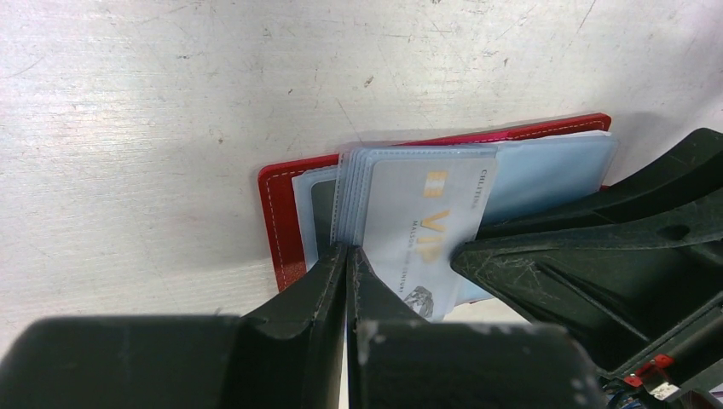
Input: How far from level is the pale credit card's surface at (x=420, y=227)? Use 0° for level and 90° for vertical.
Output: 5°.
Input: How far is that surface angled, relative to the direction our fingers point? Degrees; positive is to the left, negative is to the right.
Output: -21
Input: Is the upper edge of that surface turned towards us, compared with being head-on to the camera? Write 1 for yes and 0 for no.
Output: 1
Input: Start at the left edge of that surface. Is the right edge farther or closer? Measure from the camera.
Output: Farther.
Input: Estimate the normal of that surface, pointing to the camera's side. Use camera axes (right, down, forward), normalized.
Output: (0.33, 0.46, -0.82)
